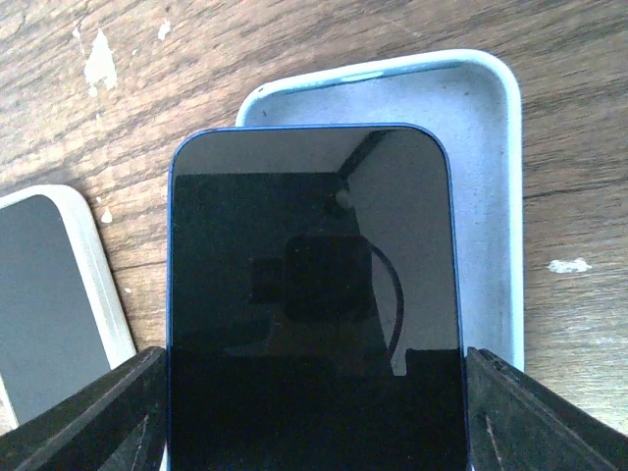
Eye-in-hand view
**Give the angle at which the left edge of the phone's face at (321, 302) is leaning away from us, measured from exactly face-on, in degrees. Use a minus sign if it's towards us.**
2

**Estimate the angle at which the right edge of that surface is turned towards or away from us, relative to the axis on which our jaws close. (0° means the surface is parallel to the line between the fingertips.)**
towards by 2 deg

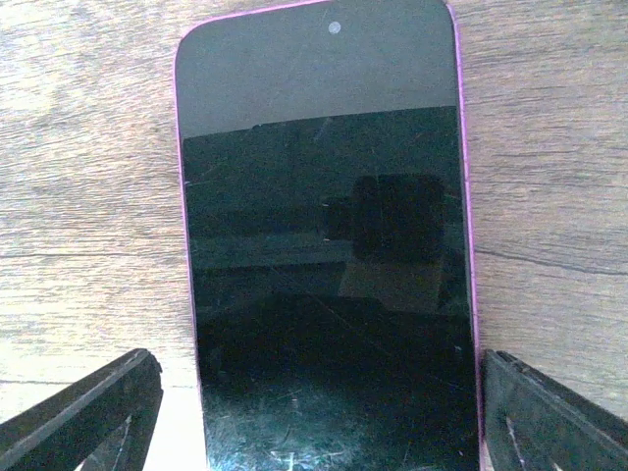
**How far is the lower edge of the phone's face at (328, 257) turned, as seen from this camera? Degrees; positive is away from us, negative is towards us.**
5

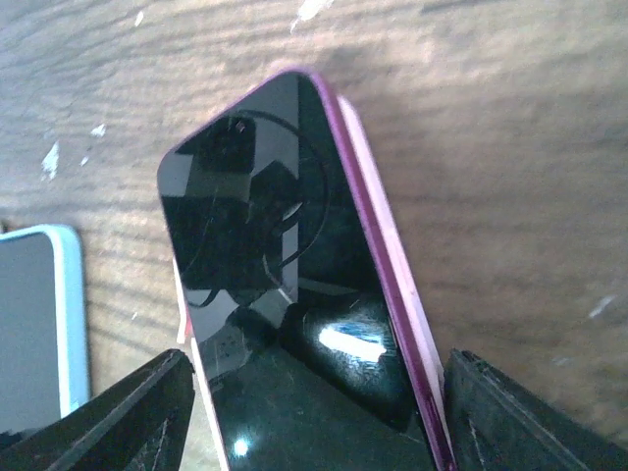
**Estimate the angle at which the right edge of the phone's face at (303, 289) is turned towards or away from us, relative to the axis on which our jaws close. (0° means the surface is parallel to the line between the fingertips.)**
towards by 30 deg

